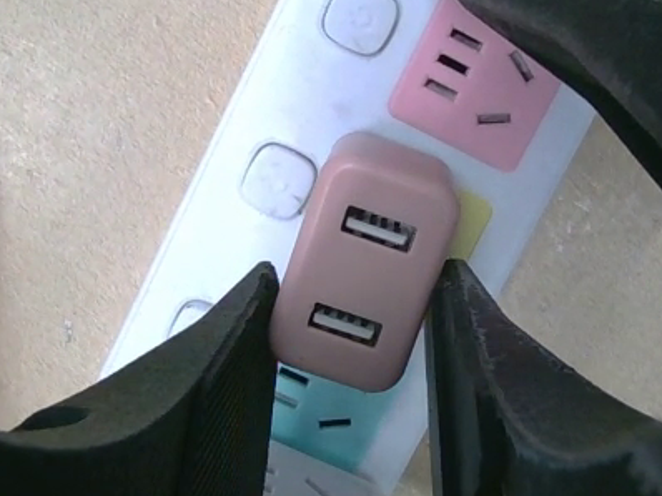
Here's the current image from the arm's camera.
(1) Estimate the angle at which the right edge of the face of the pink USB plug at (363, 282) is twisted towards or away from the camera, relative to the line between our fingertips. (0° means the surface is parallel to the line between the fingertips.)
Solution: 2 degrees away
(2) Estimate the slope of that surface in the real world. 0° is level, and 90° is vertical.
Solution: 2 degrees
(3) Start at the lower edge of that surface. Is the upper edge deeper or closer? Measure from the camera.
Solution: closer
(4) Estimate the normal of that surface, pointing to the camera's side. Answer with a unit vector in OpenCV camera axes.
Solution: (-0.05, 0.23, -0.97)
